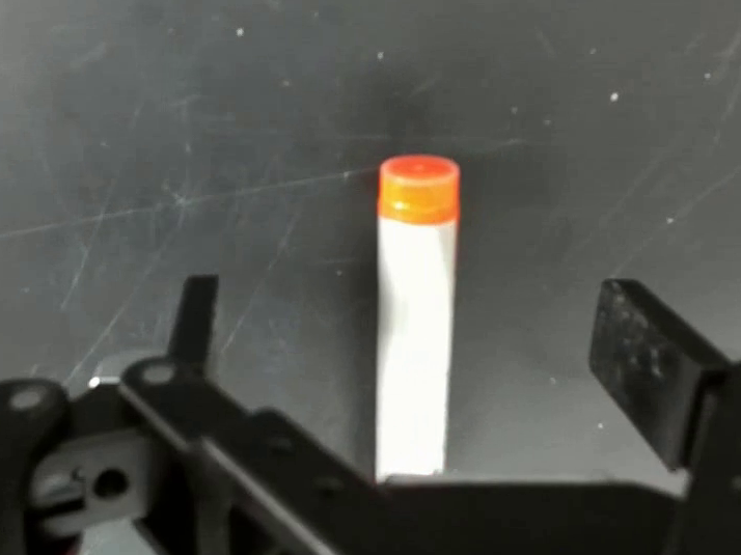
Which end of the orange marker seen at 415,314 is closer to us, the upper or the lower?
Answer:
the upper end
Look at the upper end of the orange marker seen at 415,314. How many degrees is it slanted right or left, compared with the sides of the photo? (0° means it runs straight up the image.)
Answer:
2° right
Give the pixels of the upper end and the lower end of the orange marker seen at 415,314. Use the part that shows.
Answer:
420,155 and 409,482
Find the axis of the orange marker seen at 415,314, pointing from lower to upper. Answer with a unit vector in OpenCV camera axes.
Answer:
x=0.01, y=-0.88, z=-0.48
